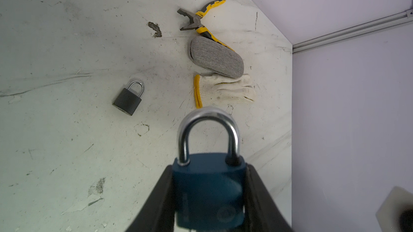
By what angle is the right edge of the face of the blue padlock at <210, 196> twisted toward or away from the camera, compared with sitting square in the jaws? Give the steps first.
Normal (right, down, forward): x=0.00, y=0.29, z=-0.96
Line between the fingertips: x=1.00, y=0.00, z=-0.01
Result: away from the camera by 1°

